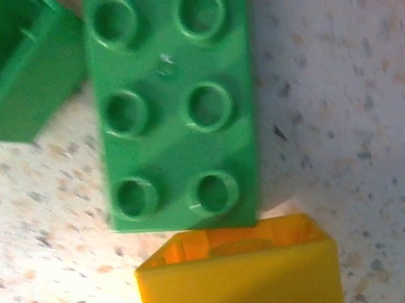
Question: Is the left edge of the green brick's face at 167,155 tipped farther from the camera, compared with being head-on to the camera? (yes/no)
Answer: yes

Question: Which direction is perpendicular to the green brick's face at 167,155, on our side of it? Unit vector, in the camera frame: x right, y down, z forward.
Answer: x=-0.23, y=0.00, z=-0.97

